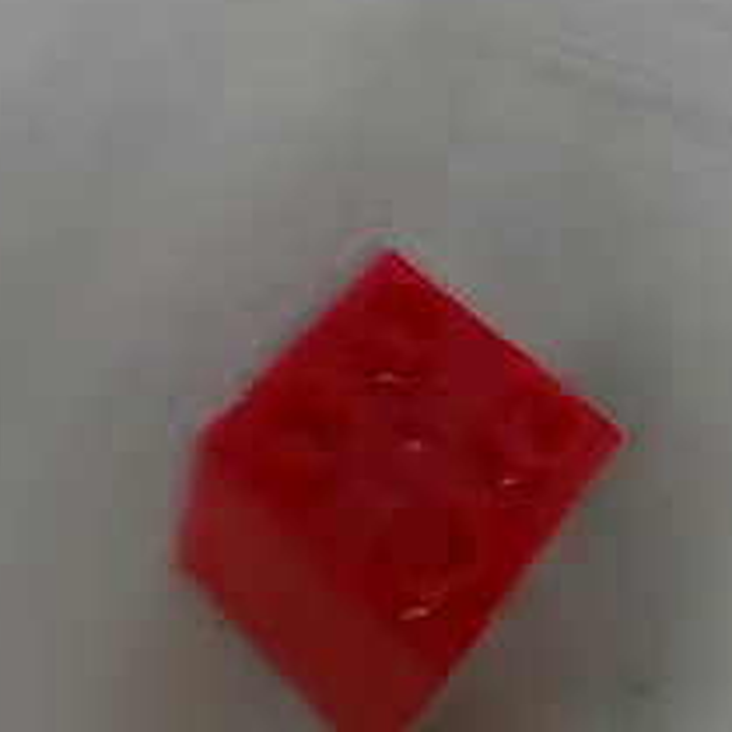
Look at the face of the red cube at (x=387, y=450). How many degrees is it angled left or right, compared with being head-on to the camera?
right by 7°
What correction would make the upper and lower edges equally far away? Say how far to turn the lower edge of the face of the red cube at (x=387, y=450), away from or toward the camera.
turn it away from the camera by 18°
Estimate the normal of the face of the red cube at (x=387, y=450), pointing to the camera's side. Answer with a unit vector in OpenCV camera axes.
x=0.11, y=-0.35, z=-0.93
